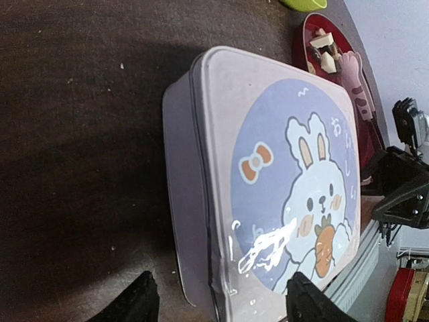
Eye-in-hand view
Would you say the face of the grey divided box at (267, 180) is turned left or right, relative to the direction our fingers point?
right
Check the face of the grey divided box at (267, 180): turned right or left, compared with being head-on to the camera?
right
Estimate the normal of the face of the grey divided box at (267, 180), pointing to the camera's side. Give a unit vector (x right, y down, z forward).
x=0.51, y=-0.09, z=-0.86
